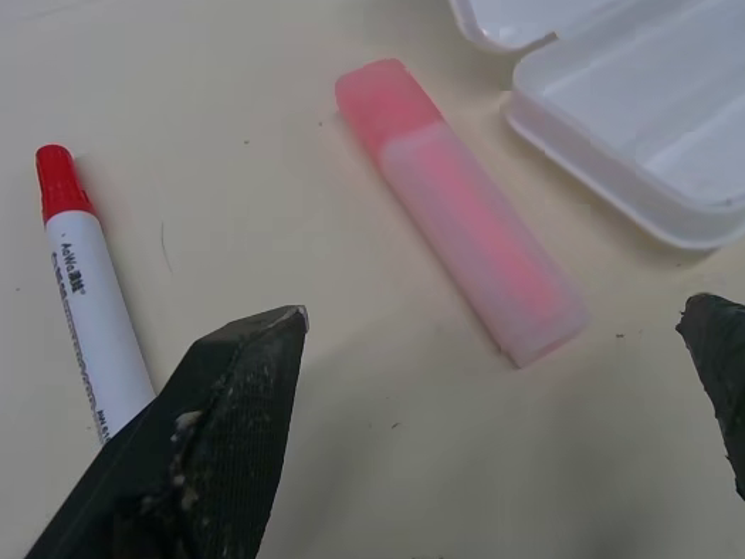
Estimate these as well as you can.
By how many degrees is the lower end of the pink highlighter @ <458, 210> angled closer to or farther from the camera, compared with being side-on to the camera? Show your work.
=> Ends: lower <555, 348>; upper <355, 66>
Axis, upper to lower (right, down, forward): [0.46, 0.78, -0.43]
Result: 29 degrees closer to the camera.
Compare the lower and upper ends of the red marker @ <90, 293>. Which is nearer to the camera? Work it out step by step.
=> Ends: lower <129, 434>; upper <50, 145>
Axis, upper to lower (right, down, forward): [0.43, 0.74, -0.51]
Result: The lower end.
